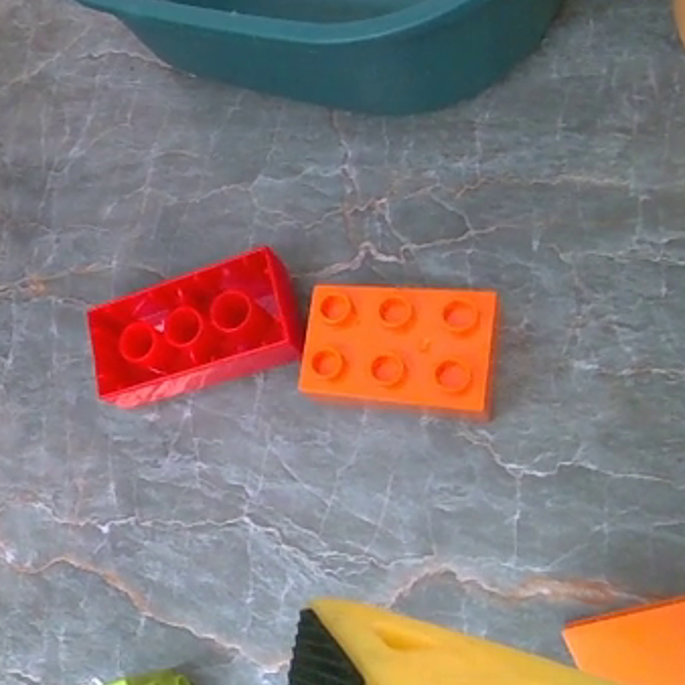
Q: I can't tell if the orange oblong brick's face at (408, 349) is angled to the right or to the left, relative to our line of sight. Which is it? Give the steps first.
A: Normal (right, down, forward): [-0.22, -0.25, -0.94]
Result: To the left
